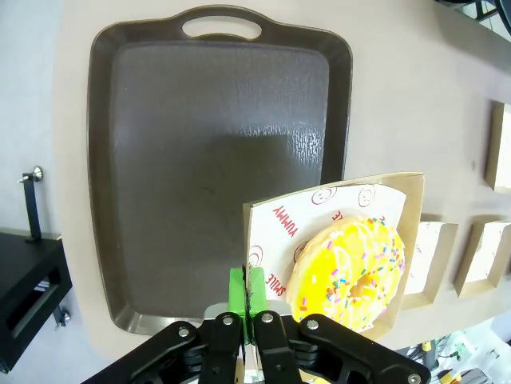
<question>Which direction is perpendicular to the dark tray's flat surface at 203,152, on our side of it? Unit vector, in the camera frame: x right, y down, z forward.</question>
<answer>(0.11, 0.25, -0.96)</answer>
